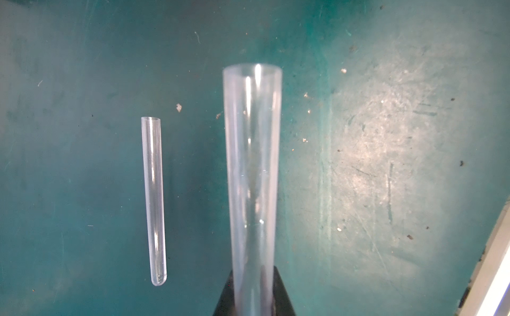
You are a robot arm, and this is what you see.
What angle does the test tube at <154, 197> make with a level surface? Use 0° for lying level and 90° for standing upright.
0°
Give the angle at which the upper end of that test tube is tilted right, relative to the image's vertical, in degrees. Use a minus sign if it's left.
-3
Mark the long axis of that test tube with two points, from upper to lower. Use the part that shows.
<149, 116> and <159, 285>
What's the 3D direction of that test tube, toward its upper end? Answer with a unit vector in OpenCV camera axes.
(-0.01, -1.00, -0.04)
